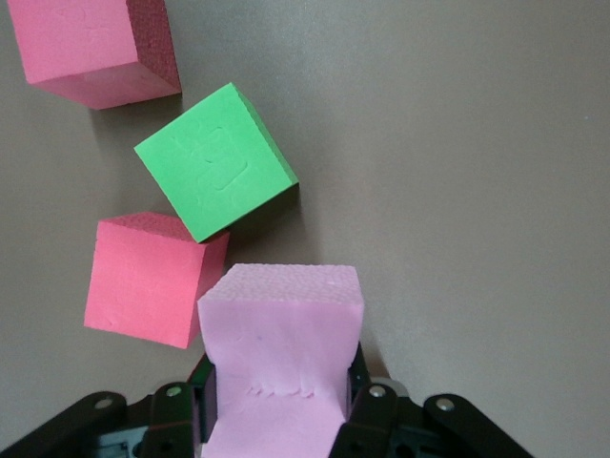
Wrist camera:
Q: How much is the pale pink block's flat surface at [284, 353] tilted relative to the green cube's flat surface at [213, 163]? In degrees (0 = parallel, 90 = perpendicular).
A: 3°
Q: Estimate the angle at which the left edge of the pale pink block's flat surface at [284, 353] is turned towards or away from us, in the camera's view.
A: Away from us by 4°
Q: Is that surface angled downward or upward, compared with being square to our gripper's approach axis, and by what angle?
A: Downward by 6°
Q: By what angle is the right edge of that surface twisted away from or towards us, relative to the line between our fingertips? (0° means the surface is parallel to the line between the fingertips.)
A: 0°
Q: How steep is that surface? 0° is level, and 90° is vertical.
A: 3°
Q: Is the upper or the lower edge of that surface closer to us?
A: The upper edge
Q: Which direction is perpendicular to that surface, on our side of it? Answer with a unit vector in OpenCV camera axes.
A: (-0.01, 0.18, -0.98)
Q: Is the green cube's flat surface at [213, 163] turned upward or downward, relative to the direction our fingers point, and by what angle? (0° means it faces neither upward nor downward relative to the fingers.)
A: Downward by 3°
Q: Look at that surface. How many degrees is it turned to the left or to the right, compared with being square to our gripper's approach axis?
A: To the left by 1°
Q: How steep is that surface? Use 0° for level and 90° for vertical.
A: 0°
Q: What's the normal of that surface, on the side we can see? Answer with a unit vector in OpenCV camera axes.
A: (-0.02, 0.13, -0.99)
